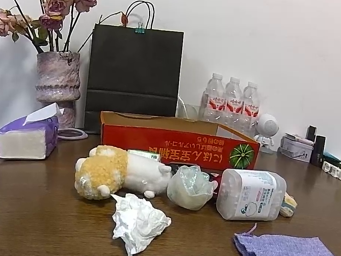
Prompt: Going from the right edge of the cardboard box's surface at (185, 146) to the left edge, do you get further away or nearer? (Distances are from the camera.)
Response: nearer

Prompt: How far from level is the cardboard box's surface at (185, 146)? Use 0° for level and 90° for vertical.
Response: 88°

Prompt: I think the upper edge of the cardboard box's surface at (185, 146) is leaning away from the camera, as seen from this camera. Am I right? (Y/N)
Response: N

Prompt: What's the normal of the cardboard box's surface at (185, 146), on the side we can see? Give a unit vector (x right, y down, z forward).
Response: [0.22, 0.21, -0.95]

